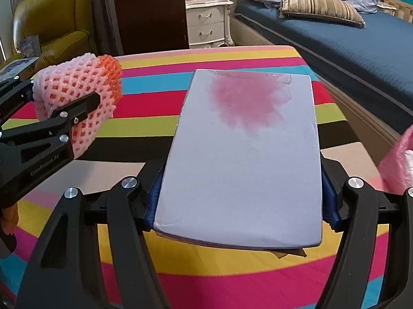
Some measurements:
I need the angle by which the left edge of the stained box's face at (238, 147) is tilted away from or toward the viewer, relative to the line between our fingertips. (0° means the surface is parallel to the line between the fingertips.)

0°

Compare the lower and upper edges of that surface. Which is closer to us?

the lower edge

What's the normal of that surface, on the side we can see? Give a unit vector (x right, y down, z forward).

x=-0.16, y=-0.31, z=-0.94

